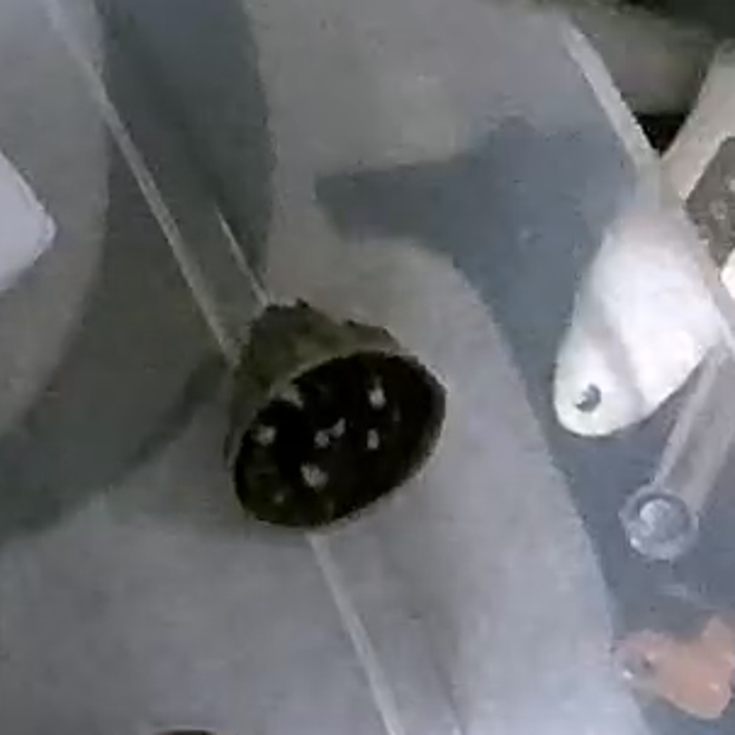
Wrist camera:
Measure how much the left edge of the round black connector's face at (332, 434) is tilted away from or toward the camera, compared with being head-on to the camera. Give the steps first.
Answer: Normal (right, down, forward): x=0.28, y=0.55, z=-0.79
Result: Toward the camera by 18°
